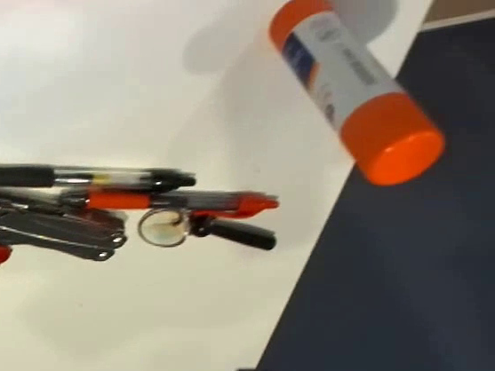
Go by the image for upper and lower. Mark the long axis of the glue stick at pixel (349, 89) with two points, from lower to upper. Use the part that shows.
(417, 175) and (283, 5)
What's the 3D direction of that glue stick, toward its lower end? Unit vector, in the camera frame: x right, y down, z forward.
(0.38, 0.69, -0.61)
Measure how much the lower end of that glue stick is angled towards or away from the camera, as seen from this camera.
Towards by 41 deg
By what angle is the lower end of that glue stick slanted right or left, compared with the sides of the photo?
Right by 38 deg
